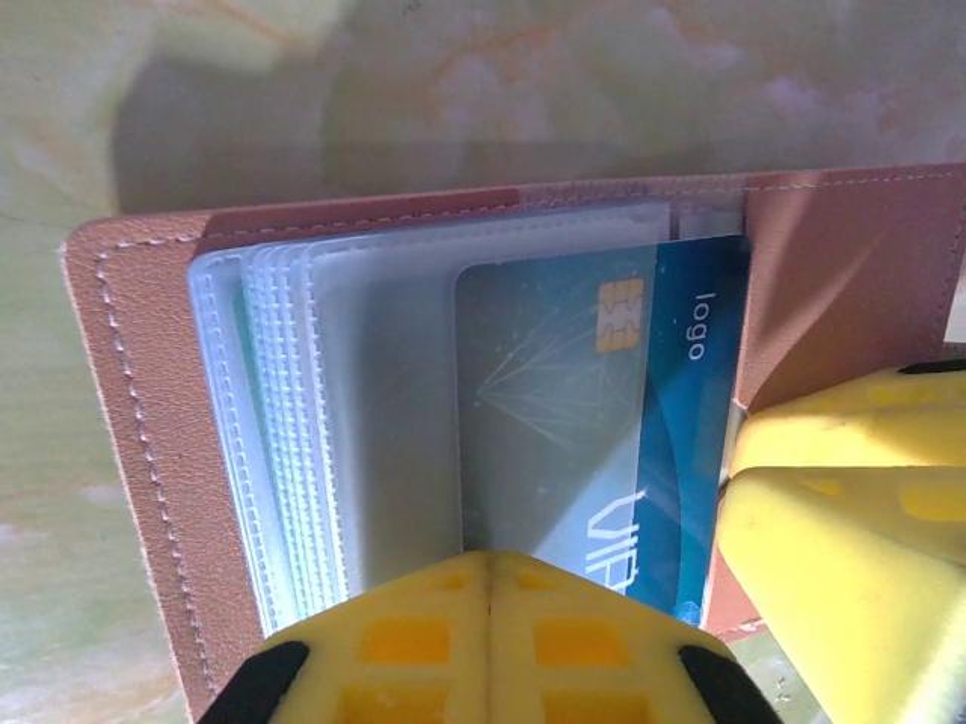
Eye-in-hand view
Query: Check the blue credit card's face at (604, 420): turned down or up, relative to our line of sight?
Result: Down.
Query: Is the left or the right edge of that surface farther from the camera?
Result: The right edge.
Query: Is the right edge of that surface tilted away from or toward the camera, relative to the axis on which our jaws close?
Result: Away from the camera.
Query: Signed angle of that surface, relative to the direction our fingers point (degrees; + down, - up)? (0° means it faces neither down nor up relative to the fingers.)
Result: -11
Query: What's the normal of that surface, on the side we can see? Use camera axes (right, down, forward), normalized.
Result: [0.43, 0.29, -0.86]
